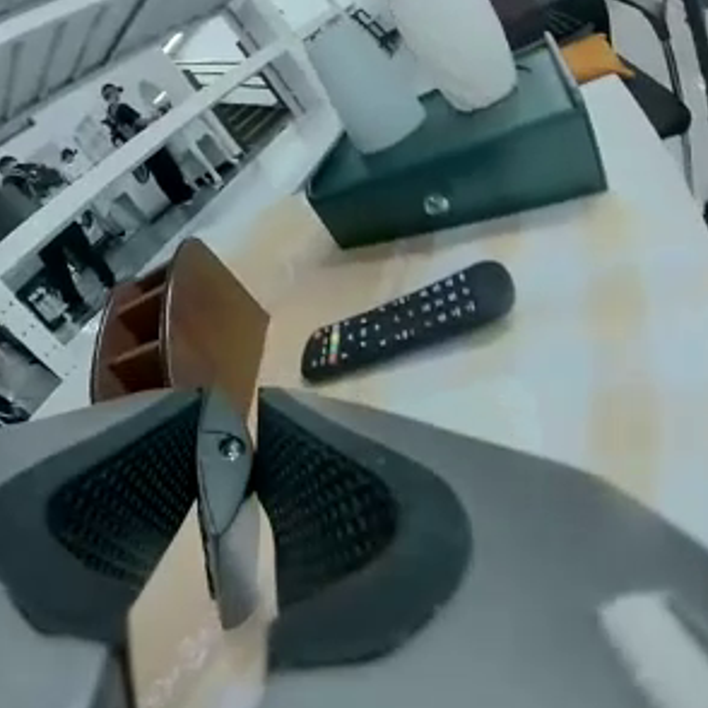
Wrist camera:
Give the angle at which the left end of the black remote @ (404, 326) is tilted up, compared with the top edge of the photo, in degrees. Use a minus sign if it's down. -21
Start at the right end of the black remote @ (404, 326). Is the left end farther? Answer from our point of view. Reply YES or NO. YES
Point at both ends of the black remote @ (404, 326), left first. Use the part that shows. (298, 363) and (512, 280)
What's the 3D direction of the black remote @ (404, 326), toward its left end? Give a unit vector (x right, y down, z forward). [-0.85, 0.29, 0.44]
